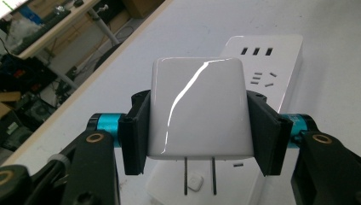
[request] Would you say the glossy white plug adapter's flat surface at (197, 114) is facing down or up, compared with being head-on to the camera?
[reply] up
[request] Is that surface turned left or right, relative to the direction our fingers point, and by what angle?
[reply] 3 degrees left
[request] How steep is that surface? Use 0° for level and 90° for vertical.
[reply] 31 degrees
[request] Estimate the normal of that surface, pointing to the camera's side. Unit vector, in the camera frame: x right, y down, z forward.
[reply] [-0.04, -0.30, -0.95]
